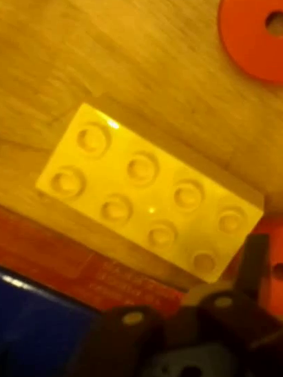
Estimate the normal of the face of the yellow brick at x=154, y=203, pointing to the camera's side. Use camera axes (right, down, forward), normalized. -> x=-0.23, y=0.31, z=-0.92
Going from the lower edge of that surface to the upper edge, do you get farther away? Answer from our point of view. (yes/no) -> No
